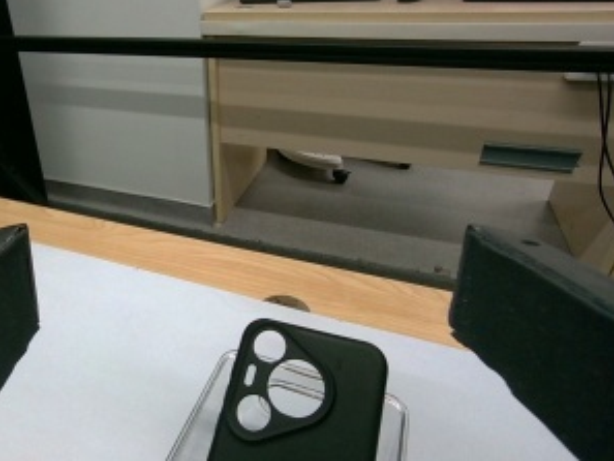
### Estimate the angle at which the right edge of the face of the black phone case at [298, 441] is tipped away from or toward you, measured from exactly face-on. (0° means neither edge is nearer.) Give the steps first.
Normal (right, down, forward): [-0.02, -0.48, -0.88]
Result: toward by 2°

